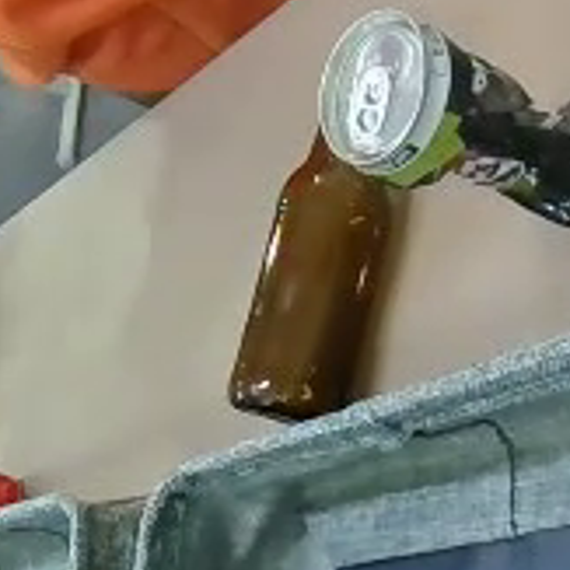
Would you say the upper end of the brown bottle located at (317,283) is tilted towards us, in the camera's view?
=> no
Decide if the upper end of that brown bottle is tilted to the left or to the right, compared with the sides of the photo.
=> right
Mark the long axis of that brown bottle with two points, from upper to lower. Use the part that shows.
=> (348,146) and (284,420)
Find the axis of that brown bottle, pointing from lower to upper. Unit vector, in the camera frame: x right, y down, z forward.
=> [0.24, -0.96, 0.18]
